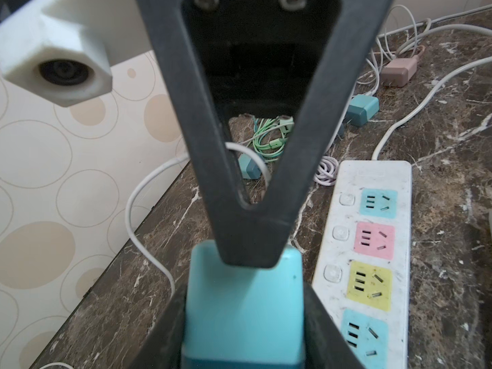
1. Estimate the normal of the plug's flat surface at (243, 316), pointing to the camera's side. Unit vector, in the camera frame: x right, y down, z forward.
x=-0.03, y=-0.18, z=-0.98
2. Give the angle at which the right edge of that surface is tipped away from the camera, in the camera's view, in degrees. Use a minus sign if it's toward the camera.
-2
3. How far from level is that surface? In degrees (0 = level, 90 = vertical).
40 degrees
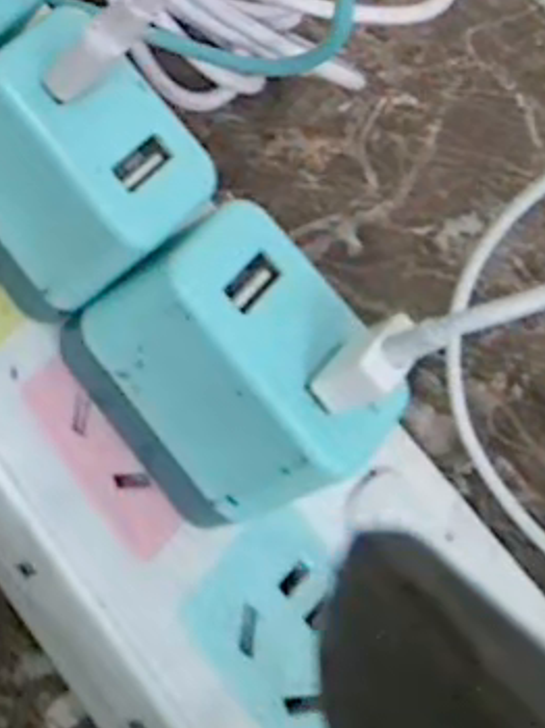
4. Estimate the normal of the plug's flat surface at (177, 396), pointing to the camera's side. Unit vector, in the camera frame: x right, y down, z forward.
x=-0.52, y=0.57, z=-0.63
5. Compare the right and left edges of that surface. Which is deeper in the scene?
Left
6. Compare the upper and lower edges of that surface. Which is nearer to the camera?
Upper
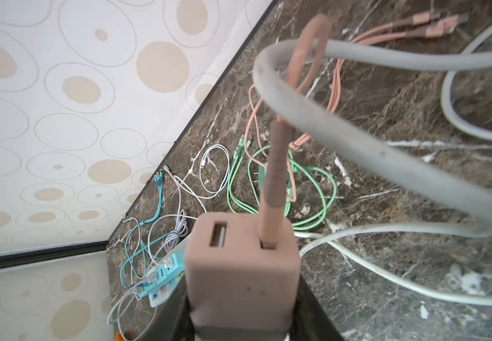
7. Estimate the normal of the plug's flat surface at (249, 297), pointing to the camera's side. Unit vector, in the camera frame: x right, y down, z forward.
x=-0.02, y=0.37, z=-0.93
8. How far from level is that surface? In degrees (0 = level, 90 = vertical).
46 degrees
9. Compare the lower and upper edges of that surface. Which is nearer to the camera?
Upper
